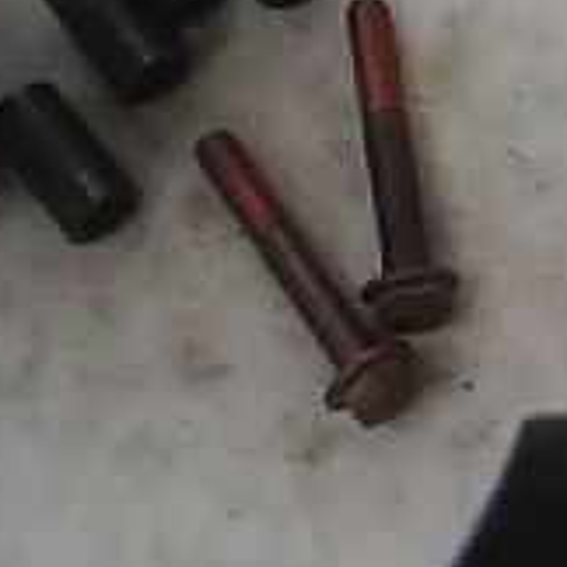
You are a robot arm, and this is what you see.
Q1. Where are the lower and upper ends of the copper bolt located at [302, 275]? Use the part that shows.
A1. [399, 413] and [203, 137]

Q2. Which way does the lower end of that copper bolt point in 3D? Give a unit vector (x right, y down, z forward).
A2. x=0.52, y=0.75, z=-0.40

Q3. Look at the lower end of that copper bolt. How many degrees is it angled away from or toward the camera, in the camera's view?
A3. 24 degrees toward.

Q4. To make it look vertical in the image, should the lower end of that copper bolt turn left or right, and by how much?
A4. Turn it 35 degrees left.

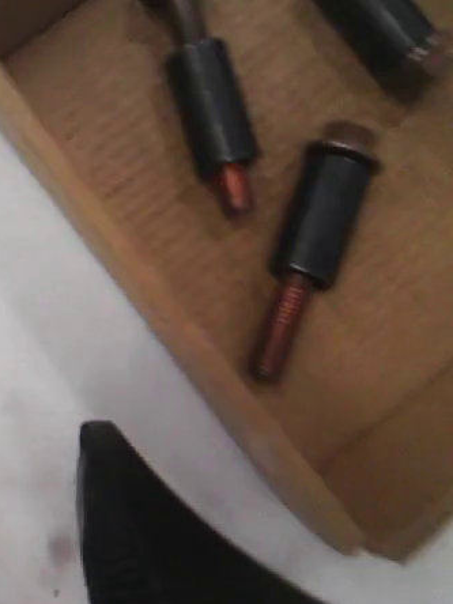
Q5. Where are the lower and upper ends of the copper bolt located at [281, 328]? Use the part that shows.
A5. [259, 381] and [302, 274]

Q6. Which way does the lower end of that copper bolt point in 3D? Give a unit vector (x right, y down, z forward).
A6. x=-0.36, y=0.93, z=-0.08

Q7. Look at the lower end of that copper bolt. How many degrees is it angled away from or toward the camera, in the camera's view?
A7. 4 degrees toward.

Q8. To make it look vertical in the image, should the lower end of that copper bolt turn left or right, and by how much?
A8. Turn it 22 degrees right.

